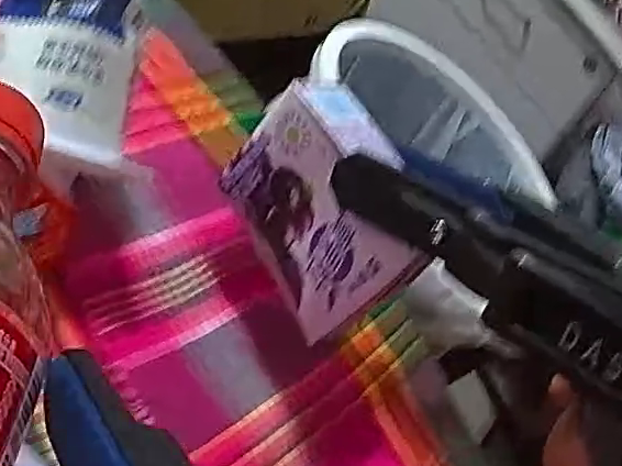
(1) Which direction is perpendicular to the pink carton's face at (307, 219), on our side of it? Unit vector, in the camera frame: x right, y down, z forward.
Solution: [-0.55, 0.04, -0.83]
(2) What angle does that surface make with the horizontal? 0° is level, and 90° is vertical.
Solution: 81°
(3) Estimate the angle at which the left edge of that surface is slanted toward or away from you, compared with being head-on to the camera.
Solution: away by 34°
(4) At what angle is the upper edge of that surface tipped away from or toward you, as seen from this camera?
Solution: toward by 2°
